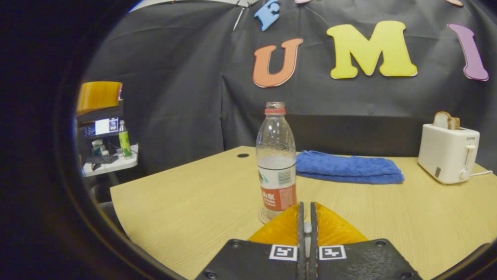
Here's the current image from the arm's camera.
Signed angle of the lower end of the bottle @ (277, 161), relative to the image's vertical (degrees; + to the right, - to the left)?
4
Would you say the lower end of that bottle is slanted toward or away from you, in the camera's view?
away from me
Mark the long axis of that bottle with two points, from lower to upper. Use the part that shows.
(283, 219) and (274, 102)
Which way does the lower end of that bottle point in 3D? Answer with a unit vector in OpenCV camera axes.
(0.05, 1.00, 0.08)
